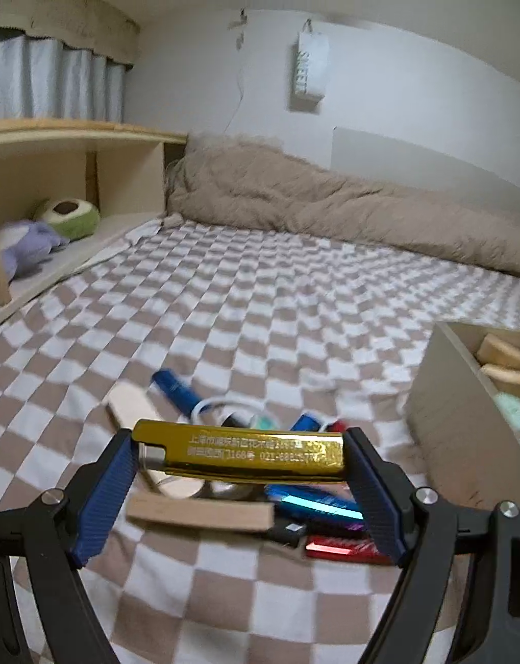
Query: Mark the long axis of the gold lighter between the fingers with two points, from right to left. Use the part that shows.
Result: (344, 459) and (130, 444)
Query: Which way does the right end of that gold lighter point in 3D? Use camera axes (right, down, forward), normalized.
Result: (0.99, 0.08, 0.07)
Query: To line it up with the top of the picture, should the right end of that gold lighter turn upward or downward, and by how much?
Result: turn it 4° upward
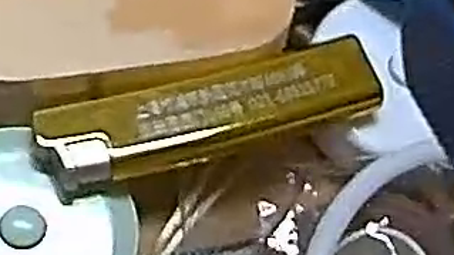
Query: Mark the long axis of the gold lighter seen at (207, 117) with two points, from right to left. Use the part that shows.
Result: (374, 65) and (37, 159)
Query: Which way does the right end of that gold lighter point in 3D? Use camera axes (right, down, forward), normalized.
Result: (0.92, -0.26, 0.29)
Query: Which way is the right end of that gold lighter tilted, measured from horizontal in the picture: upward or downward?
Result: upward
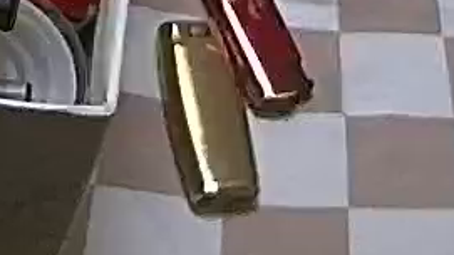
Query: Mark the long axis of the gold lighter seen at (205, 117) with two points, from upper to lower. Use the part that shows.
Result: (182, 18) and (228, 214)
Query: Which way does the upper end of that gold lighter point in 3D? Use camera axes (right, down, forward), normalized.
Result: (-0.21, -0.86, 0.46)
